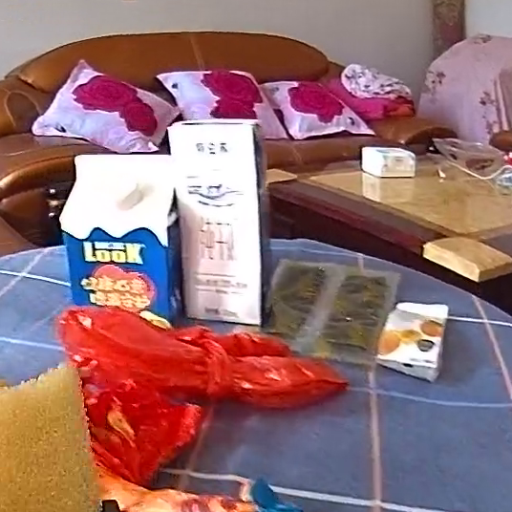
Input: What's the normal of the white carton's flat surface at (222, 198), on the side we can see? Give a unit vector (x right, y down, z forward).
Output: (-0.20, 0.31, -0.93)
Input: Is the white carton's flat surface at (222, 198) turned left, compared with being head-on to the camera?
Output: Yes.
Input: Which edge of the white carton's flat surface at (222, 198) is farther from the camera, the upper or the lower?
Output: Lower.
